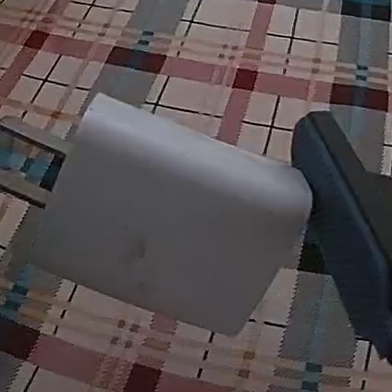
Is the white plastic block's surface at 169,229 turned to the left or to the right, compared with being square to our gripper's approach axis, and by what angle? 7° left.
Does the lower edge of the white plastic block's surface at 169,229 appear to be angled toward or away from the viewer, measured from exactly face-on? Away.
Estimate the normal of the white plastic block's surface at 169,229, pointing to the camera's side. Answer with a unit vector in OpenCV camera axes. (-0.01, 0.27, -0.96)
